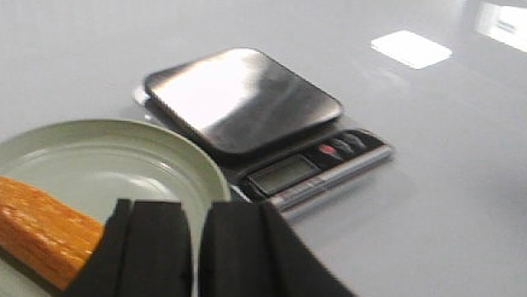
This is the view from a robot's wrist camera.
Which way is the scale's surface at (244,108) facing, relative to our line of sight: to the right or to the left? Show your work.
Normal (right, down, forward): (0.10, -0.80, -0.59)
Result: To the right
